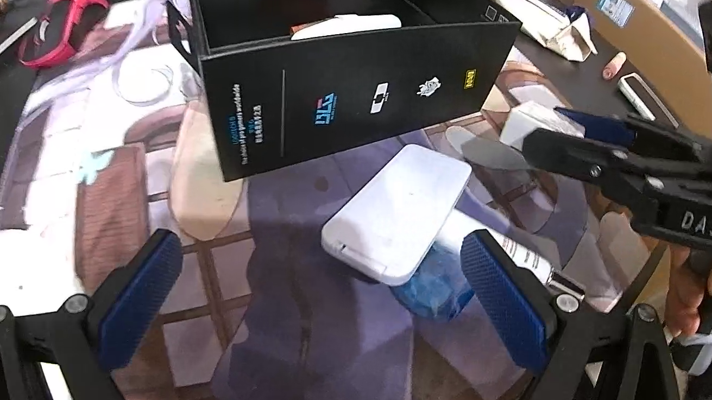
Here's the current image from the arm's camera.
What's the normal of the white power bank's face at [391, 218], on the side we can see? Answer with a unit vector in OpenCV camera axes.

x=0.02, y=-0.74, z=-0.68

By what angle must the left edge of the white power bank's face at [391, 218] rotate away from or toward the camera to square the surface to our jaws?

turn it 3° toward the camera

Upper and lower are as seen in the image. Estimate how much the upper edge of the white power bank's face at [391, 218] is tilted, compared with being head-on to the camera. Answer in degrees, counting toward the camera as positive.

-45

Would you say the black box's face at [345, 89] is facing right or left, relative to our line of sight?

right

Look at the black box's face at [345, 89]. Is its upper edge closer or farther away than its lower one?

closer

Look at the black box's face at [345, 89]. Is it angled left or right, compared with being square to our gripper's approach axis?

right

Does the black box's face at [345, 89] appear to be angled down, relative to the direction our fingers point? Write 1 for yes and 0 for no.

1

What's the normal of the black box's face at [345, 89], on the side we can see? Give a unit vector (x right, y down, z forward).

x=0.44, y=0.80, z=-0.41

